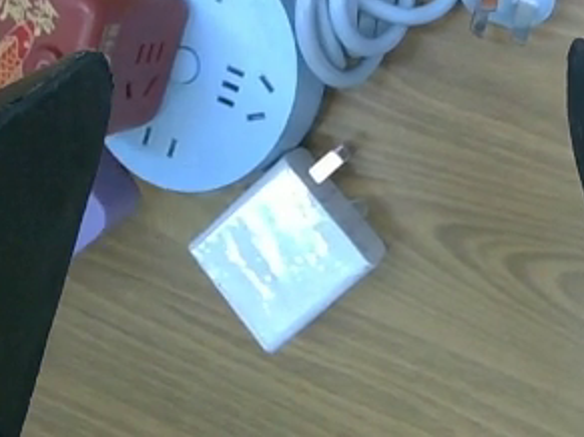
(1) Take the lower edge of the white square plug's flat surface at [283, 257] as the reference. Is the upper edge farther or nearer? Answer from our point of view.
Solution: nearer
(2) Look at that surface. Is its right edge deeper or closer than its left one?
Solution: closer
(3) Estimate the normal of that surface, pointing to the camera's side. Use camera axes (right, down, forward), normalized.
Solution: (-0.30, 0.21, -0.93)
